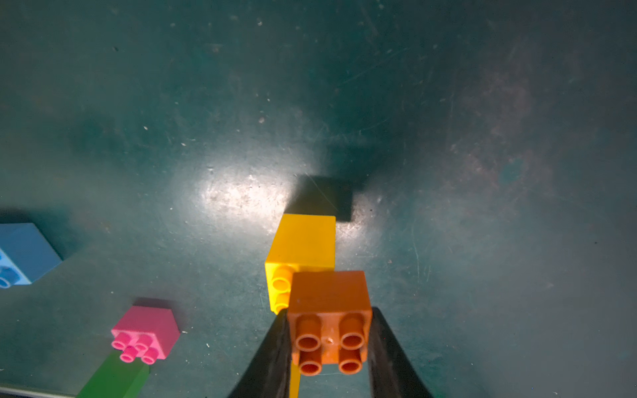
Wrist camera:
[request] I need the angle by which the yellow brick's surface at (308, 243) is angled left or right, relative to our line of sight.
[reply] Right by 5°
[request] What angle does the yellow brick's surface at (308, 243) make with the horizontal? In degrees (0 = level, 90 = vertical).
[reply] 89°
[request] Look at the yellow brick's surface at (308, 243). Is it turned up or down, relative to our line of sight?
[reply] Up
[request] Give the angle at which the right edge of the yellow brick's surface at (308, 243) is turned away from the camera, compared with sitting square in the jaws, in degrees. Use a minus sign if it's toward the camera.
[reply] 5
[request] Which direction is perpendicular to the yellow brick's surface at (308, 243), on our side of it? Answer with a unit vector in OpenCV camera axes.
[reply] x=0.09, y=-0.86, z=-0.50
